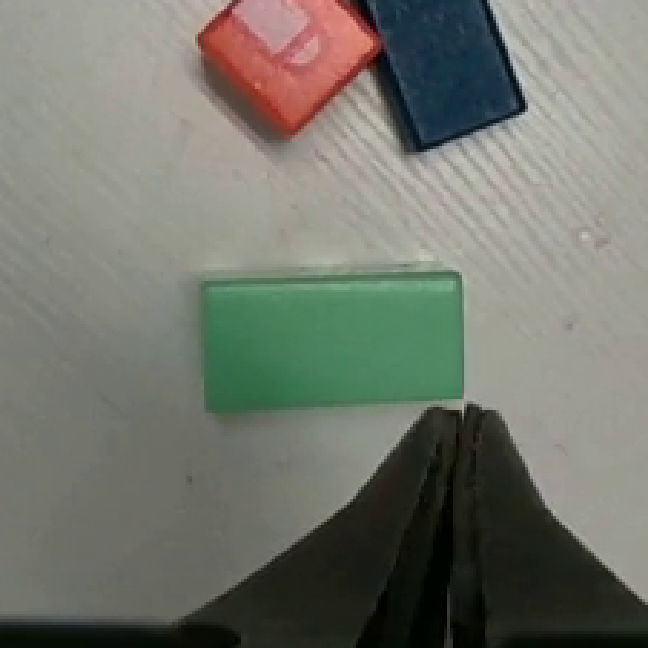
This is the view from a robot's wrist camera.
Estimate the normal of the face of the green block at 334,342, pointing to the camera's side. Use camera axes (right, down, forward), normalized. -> [0.06, 0.10, -0.99]
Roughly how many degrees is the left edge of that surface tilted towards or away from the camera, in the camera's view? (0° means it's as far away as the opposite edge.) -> 4° towards
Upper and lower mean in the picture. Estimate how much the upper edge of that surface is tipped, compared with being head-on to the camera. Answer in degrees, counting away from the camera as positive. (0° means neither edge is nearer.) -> -7
